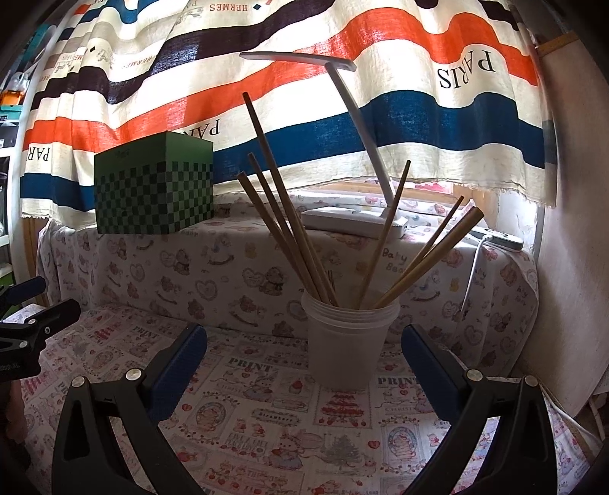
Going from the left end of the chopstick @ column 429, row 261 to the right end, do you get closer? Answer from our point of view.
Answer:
Yes.
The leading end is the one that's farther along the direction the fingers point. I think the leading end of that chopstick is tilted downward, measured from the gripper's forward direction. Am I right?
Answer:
Yes.
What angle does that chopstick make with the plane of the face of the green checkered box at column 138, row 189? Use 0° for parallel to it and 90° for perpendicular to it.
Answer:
23°.
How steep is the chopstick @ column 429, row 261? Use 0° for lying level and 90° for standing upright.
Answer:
53°.
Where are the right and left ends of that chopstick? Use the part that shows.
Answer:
column 479, row 209 and column 373, row 310
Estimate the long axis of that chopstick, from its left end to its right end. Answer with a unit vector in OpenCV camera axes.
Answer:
(0.40, -0.65, -0.65)
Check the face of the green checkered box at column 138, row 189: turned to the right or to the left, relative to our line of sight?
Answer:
Left.
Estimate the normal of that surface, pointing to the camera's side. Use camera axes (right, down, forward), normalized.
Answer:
(-0.09, 0.29, -0.95)
